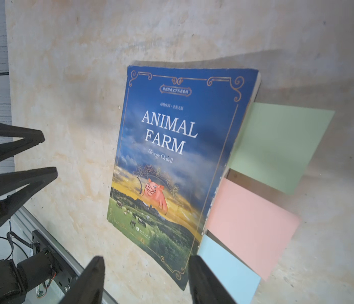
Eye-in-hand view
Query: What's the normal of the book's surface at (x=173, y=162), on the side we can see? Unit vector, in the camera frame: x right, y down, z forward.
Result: [-0.49, 0.10, -0.87]
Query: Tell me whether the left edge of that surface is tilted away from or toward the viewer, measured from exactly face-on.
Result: Away
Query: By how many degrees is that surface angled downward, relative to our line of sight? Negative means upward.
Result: 10
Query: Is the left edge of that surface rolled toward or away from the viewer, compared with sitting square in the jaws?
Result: Away
